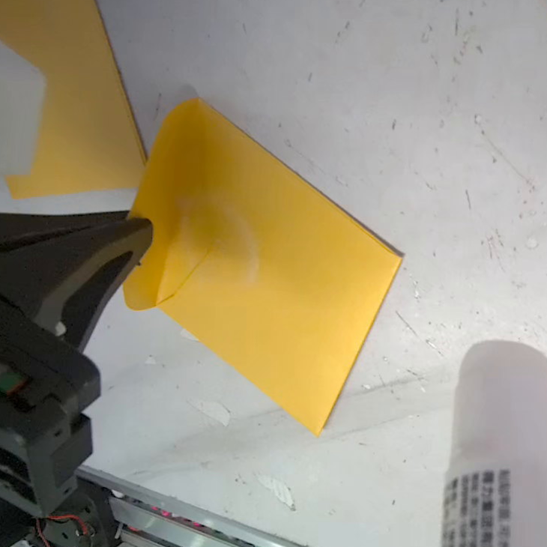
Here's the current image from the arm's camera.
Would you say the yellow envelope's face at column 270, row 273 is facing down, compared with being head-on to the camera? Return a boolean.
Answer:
true
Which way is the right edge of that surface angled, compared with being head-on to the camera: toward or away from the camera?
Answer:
toward the camera
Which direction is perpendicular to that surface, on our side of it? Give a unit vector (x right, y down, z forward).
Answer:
(-0.65, 0.28, -0.71)
